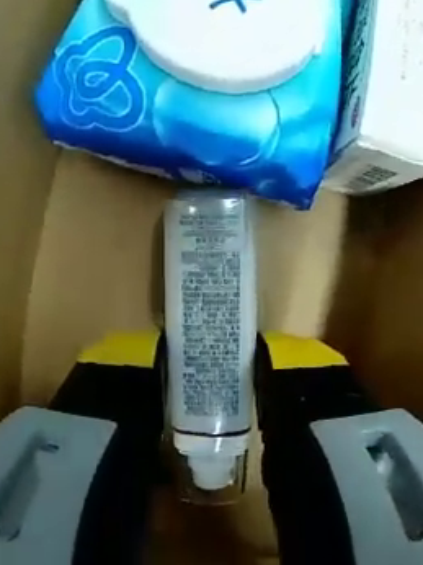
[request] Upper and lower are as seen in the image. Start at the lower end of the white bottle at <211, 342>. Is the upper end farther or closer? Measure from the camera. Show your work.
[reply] Ends: upper <210, 190>; lower <209, 490>
Axis, lower to upper (right, down, forward): [0.00, -0.99, -0.16]
Result: Closer
